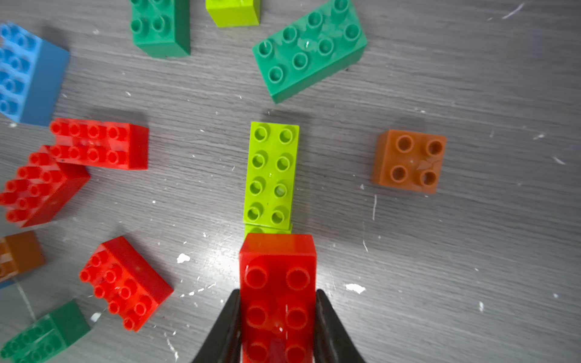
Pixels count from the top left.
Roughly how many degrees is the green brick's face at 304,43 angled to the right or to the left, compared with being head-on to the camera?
Left by 3°.
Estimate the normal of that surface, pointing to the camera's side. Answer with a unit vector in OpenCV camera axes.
(-0.09, 0.03, -1.00)
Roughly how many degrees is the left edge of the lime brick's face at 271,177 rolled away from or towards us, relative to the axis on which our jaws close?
Away by 8°.
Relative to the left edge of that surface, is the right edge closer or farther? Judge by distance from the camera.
Closer.
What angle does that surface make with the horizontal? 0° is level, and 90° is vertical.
3°.
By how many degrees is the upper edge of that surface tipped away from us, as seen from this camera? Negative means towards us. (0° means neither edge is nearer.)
-1
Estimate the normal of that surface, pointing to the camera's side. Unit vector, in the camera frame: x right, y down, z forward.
(-0.09, 0.03, -1.00)
